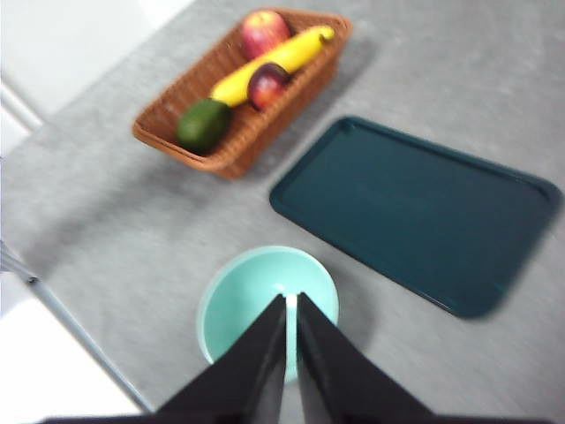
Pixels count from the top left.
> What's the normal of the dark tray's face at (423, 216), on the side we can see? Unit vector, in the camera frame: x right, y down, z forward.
[-0.29, -0.57, -0.77]
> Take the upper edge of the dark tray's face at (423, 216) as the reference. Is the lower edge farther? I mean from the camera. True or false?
false
